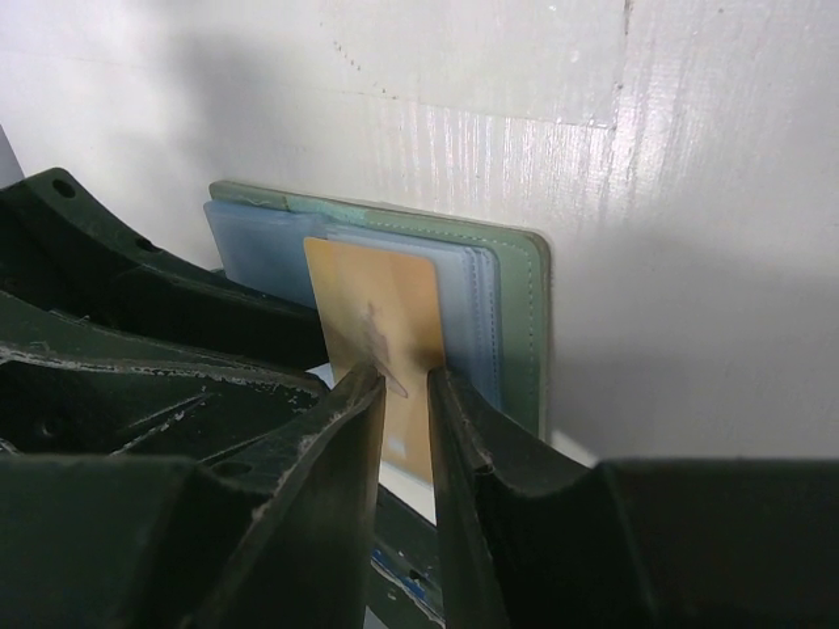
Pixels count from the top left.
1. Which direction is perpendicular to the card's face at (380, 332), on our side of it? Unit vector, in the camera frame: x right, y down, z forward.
x=-0.64, y=0.42, z=-0.65
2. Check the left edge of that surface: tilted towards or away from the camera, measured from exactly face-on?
away
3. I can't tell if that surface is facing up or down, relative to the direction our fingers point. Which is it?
up
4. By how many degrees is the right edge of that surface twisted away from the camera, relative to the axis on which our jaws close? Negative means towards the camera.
-40
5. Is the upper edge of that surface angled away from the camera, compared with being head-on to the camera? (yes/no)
no
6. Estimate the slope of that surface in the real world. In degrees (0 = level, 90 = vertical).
3°
